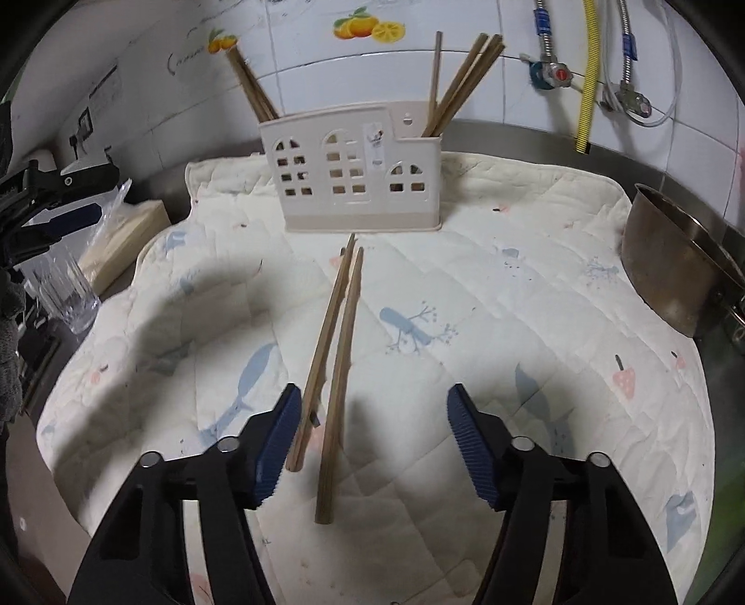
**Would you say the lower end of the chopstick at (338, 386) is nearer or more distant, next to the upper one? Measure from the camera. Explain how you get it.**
Ends: lower (320, 523); upper (361, 247)
Axis, upper to lower (right, down, forward): (-0.06, 0.67, -0.74)
Result: nearer

